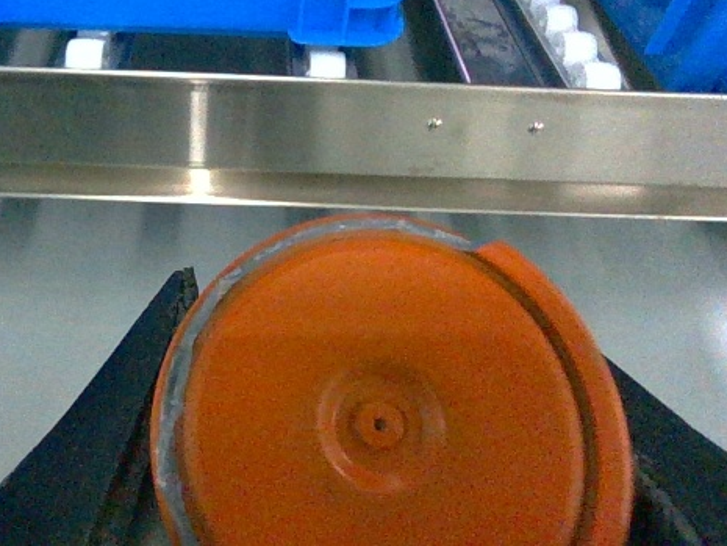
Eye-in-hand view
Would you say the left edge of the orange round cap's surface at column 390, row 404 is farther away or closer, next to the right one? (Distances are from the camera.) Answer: closer
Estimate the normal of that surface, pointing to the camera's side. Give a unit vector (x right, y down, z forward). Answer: [0.11, -0.12, -0.99]
